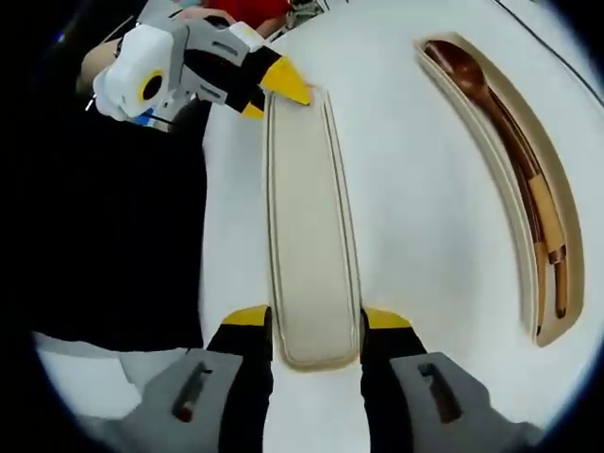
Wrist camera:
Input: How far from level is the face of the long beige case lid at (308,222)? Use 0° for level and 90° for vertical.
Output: 33°
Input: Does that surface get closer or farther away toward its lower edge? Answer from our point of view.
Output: closer
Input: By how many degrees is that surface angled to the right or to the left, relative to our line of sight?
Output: to the left by 1°
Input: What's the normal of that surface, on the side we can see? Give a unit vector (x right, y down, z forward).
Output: (-0.04, -0.21, -0.98)
